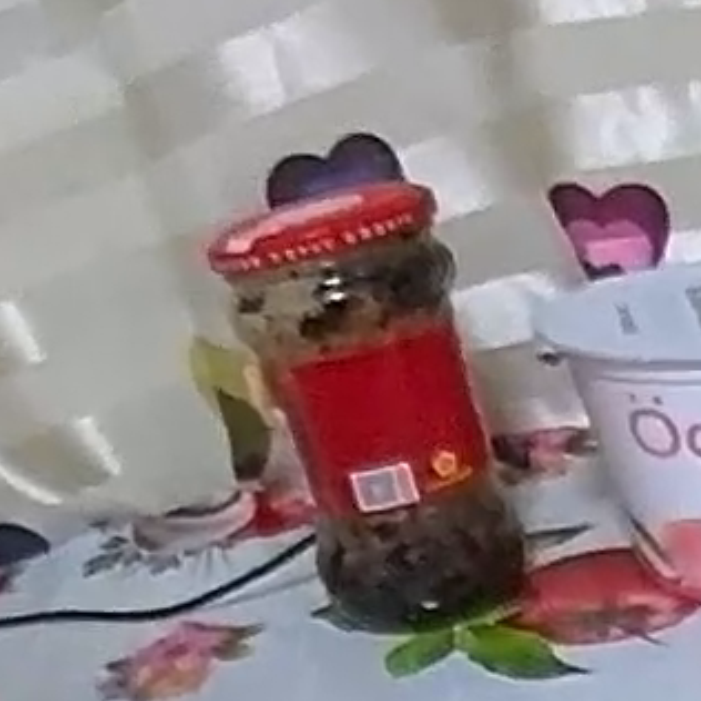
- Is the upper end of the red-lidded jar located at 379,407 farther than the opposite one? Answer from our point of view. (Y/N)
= N
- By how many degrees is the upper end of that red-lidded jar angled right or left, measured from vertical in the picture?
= left by 16°
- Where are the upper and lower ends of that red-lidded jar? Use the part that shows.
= 316,196 and 440,621
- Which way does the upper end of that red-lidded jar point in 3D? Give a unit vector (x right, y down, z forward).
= (-0.26, -0.93, -0.25)
